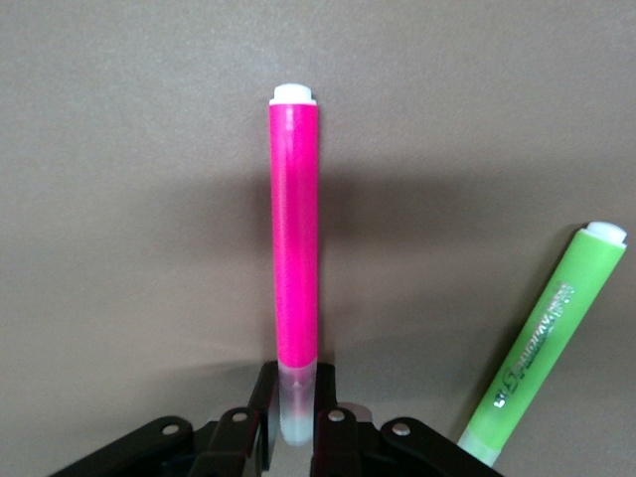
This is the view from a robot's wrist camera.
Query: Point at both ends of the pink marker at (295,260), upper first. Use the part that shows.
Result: (291,83) and (298,444)
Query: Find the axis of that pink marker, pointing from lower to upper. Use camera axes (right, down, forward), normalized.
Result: [0.00, -0.97, -0.26]
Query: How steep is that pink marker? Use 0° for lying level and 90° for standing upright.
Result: 0°
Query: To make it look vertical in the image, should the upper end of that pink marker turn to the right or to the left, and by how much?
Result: turn it to the right by 1°
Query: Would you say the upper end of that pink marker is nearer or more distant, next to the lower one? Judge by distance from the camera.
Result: nearer
